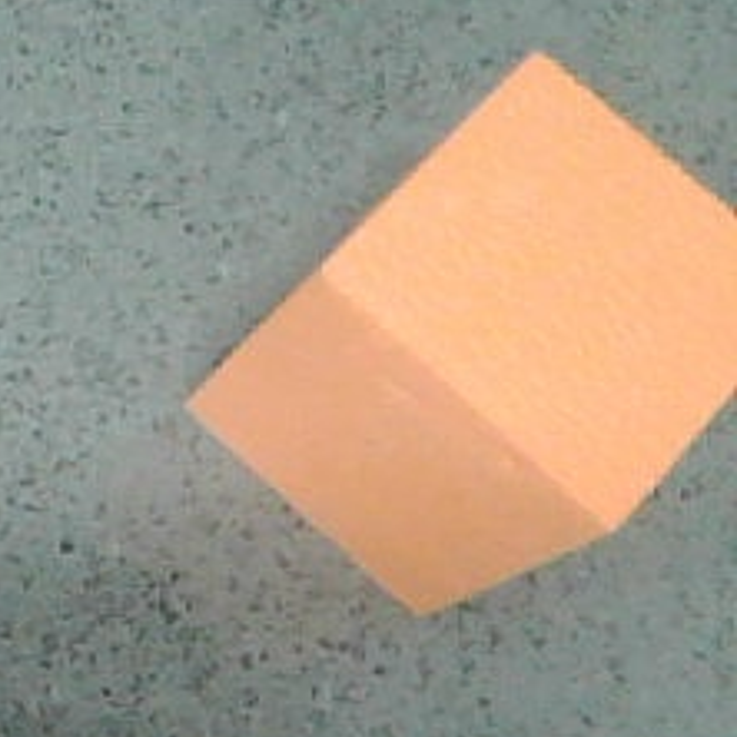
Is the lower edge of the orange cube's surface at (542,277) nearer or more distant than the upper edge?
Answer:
nearer
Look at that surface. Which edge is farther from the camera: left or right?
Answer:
the right edge
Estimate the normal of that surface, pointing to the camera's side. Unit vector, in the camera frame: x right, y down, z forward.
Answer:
x=0.43, y=-0.35, z=-0.83
